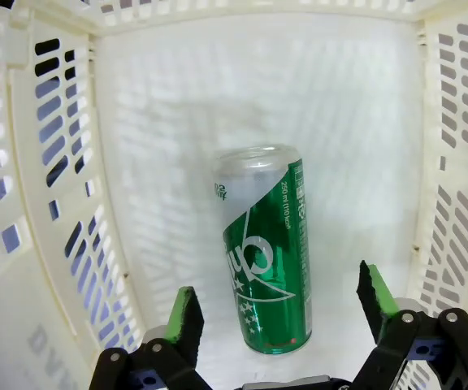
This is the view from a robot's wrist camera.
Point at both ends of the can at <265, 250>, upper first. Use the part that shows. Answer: <254, 146> and <277, 353>
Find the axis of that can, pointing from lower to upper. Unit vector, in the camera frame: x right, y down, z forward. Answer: x=-0.13, y=-0.96, z=-0.26
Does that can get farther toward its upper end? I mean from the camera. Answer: No.
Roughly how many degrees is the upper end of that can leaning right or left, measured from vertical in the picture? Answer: 6 degrees left.
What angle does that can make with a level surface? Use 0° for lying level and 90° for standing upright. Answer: 1 degree.
